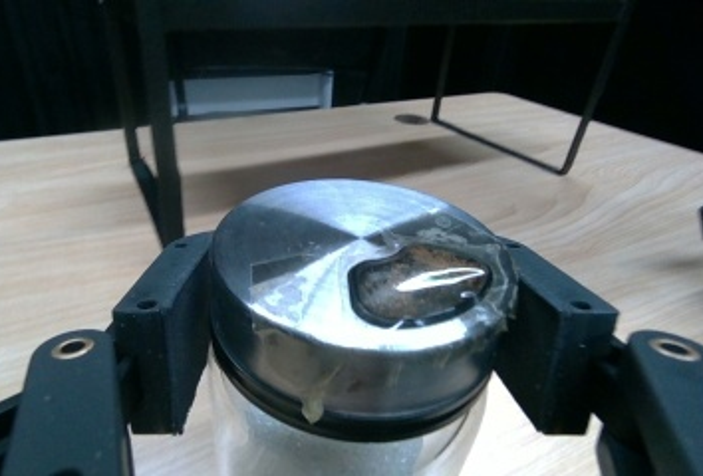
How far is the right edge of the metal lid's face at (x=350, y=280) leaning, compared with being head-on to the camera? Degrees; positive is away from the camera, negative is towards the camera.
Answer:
10
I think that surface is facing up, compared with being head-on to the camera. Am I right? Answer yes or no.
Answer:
Yes.
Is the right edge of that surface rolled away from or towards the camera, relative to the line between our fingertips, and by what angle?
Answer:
Away by 2°.
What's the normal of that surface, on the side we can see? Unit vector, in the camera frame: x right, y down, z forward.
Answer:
[0.11, -0.81, -0.58]
